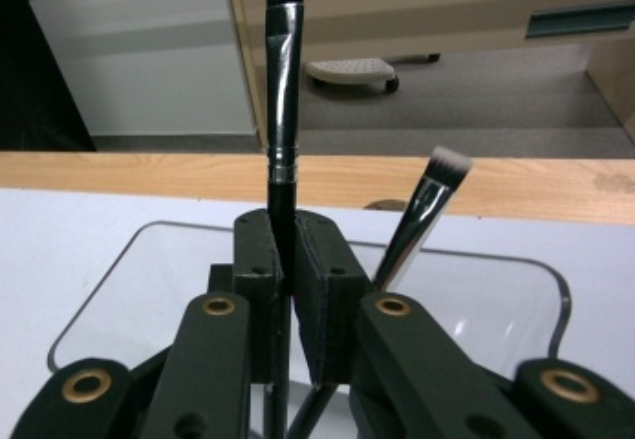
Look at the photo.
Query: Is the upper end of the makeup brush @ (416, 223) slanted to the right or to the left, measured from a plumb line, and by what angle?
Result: To the right by 21°
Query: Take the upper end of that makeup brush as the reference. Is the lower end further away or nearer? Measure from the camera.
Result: Further away
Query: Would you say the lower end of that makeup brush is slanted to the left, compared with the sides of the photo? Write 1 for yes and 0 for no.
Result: 1
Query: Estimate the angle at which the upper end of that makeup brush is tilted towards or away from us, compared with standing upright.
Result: Away from us by 19°
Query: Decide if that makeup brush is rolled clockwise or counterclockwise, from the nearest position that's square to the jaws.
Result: Clockwise
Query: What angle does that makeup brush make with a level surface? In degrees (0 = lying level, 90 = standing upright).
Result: 63°
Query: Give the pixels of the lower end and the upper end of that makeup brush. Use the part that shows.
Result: (379, 290) and (456, 152)
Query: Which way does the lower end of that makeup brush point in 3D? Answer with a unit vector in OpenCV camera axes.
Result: [-0.33, 0.83, 0.45]
